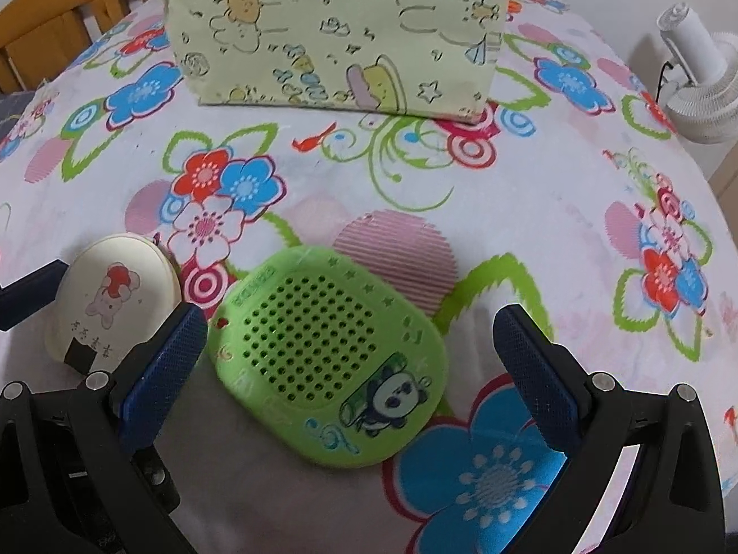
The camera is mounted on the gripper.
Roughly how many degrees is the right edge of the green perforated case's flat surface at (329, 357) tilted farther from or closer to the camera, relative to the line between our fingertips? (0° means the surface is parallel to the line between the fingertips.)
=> 2° closer to the camera.
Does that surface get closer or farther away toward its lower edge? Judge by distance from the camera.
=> Closer.
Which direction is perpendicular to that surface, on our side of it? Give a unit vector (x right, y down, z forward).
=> x=0.02, y=-0.43, z=-0.90
